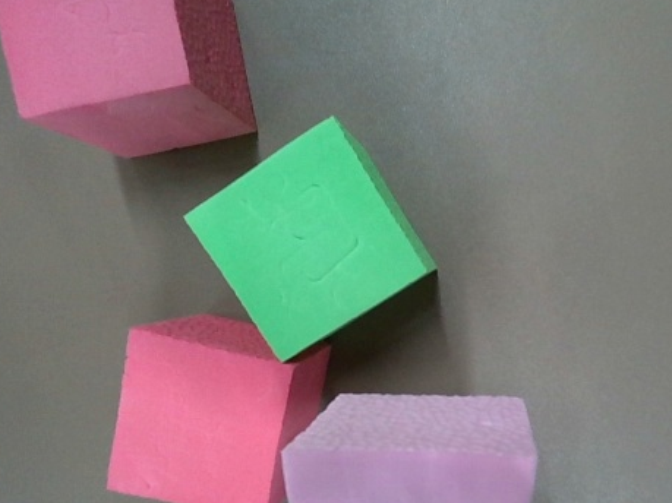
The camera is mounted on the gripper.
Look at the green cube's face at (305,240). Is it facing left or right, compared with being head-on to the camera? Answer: left
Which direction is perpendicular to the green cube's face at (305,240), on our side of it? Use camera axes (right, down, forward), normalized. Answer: [-0.21, -0.02, -0.98]
